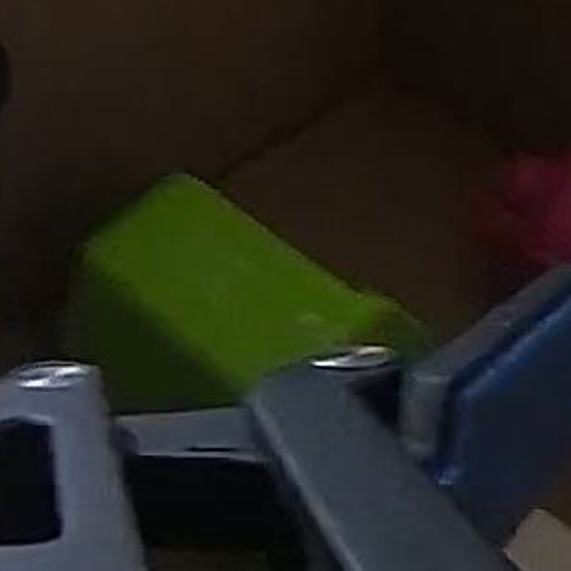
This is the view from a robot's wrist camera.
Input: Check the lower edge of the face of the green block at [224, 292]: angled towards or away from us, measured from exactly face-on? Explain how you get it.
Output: Normal (right, down, forward): [-0.04, -0.65, -0.76]
Result: towards
